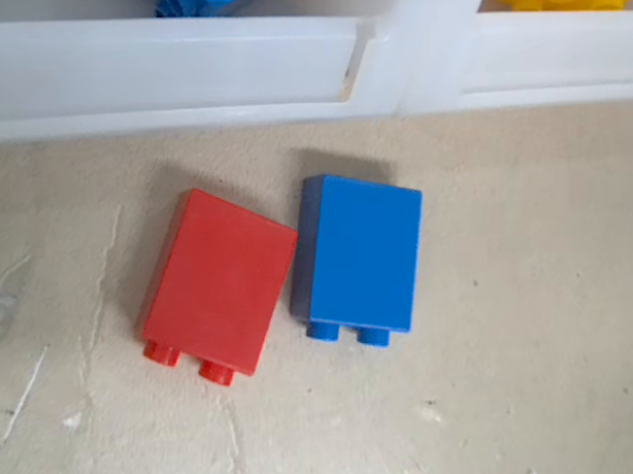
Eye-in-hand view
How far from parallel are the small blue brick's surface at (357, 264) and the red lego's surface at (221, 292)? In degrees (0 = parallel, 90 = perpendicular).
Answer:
0°
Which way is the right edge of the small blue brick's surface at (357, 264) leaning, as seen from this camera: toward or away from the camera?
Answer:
away from the camera
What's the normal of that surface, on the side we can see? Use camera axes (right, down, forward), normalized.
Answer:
[0.34, -0.01, -0.94]
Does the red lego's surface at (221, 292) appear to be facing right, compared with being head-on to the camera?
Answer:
yes
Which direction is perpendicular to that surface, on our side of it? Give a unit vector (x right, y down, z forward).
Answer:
[0.35, -0.02, -0.94]
